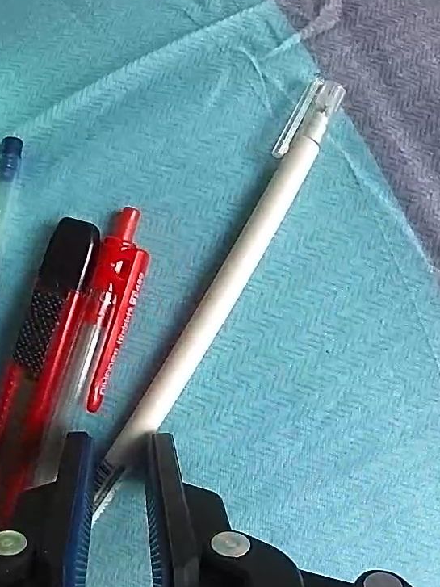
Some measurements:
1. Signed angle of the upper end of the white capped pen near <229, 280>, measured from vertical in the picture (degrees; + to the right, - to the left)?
30
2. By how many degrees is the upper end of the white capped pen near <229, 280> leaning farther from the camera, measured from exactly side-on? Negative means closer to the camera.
8
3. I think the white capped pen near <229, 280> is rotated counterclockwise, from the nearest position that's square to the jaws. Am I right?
Nope.
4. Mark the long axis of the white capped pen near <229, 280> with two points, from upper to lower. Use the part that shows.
<335, 82> and <113, 474>
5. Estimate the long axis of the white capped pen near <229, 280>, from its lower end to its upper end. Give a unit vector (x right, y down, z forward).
x=0.50, y=-0.86, z=0.08
